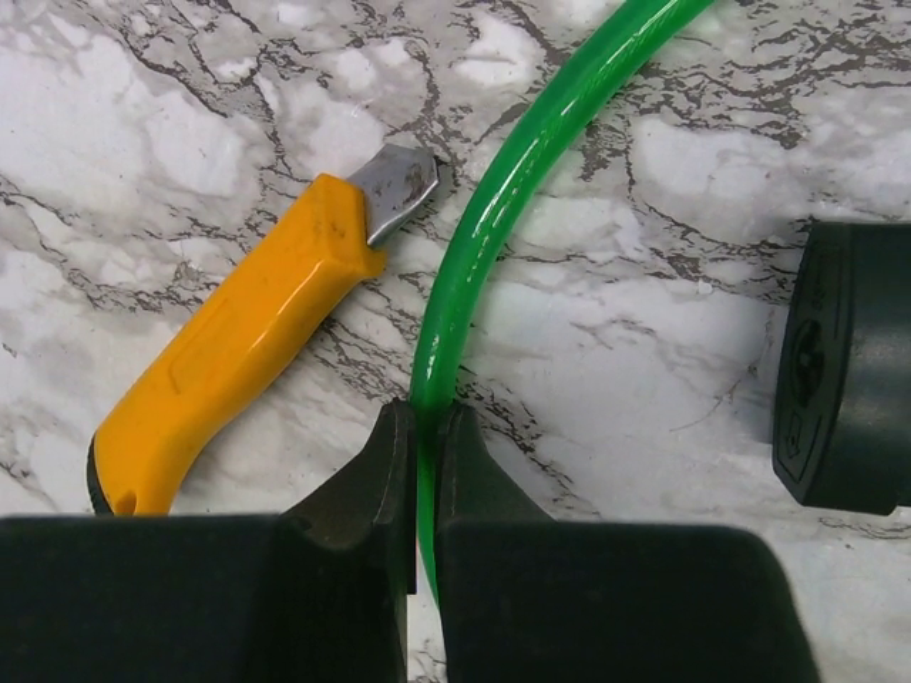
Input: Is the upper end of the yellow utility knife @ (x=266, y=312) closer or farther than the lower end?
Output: Closer.
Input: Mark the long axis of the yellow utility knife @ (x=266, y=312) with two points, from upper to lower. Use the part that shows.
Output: (x=422, y=146) and (x=87, y=505)
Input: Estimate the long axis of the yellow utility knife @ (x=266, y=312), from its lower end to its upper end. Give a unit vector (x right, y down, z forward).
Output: [0.71, -0.65, -0.26]
